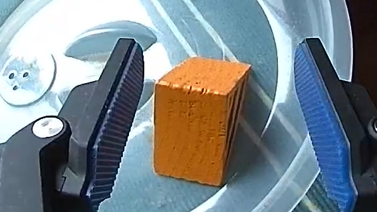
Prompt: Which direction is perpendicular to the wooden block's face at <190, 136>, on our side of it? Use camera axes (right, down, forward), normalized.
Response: (-0.27, 0.35, -0.90)

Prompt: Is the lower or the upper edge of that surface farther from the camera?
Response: lower

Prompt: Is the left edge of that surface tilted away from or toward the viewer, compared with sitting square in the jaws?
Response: away

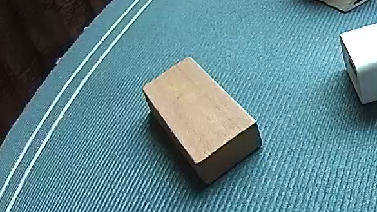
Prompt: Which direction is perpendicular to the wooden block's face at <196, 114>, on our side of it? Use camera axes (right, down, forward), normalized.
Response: (-0.34, -0.70, -0.63)

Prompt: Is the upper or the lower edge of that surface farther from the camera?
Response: upper

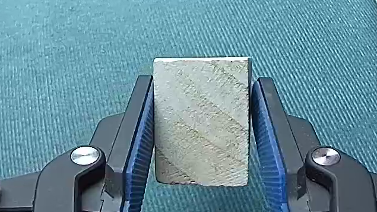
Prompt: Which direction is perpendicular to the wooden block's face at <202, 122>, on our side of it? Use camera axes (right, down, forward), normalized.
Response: (-0.17, 0.00, -0.98)

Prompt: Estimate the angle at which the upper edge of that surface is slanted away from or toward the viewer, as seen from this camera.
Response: 3 deg toward

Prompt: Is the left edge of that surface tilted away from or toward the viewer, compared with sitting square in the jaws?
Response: away

